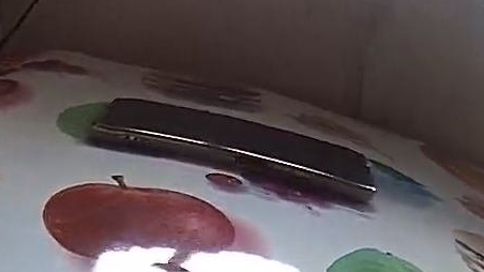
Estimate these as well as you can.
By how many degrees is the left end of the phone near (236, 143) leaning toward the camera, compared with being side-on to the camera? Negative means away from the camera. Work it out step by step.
Ends: left (93, 116); right (377, 185)
Axis, right to left (right, down, forward): (-0.96, -0.26, -0.02)
Result: 1

